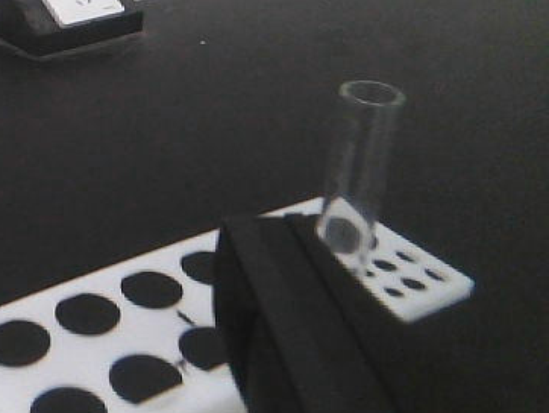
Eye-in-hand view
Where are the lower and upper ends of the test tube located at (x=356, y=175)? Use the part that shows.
(x=340, y=270) and (x=372, y=80)

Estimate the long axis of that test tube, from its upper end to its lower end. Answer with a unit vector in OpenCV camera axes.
(-0.08, 0.73, 0.67)

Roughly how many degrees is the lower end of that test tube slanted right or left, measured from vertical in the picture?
left by 10 degrees

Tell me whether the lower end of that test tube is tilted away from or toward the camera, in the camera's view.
away from the camera

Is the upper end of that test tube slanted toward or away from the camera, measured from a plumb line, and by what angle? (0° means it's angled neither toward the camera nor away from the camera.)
toward the camera by 11 degrees

